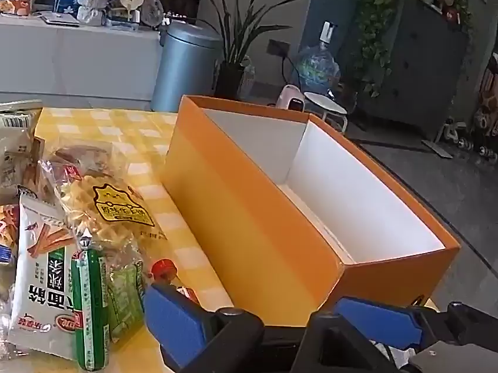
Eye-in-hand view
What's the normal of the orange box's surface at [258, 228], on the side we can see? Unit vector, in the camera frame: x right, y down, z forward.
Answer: [-0.79, -0.03, -0.61]
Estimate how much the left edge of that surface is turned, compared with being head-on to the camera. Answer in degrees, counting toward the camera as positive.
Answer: -51
